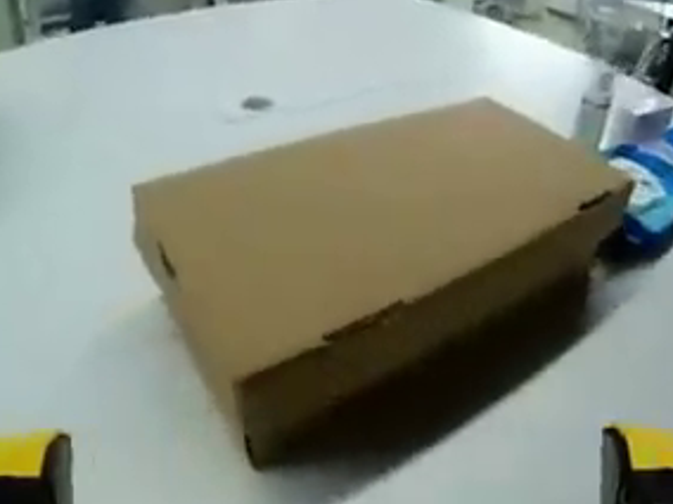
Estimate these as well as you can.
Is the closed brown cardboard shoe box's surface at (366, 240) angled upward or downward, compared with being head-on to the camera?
up
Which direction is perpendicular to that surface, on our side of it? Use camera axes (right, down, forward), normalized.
(0.03, -0.75, -0.66)
